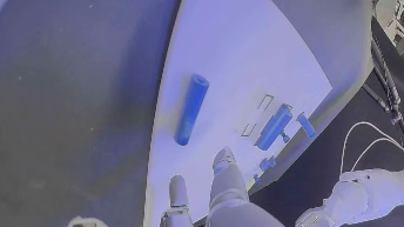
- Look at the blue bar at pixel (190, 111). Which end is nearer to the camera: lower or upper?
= upper
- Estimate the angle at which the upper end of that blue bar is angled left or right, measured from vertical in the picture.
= 18 degrees right
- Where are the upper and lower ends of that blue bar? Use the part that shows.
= (201, 77) and (180, 144)
